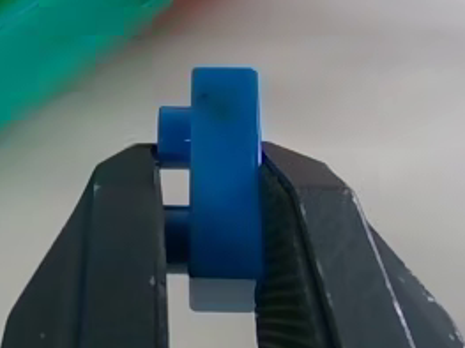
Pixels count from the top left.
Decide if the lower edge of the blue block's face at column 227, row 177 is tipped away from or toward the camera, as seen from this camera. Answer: toward the camera
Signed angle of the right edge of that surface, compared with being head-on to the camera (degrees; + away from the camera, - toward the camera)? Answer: 3
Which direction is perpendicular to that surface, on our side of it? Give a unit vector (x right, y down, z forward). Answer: [0.05, -0.46, -0.89]
